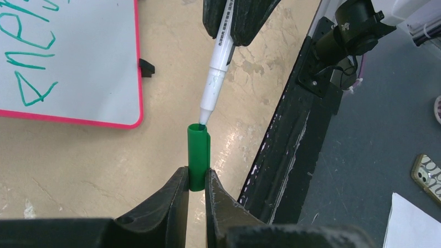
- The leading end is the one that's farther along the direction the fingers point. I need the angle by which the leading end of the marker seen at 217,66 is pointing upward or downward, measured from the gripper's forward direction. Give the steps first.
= Ends: upper 233,0; lower 204,125
Axis, lower to upper (right, down, forward): x=0.24, y=-0.92, z=-0.30
Fingers: x=-0.03, y=-0.71, z=0.70
Result: 63 degrees up.
